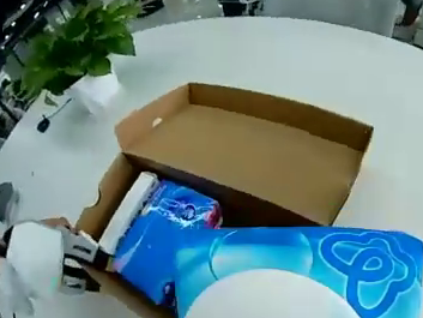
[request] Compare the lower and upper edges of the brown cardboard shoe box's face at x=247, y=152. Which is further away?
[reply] Upper.
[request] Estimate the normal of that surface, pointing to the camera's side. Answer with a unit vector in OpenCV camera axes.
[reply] x=-0.12, y=-0.79, z=-0.60
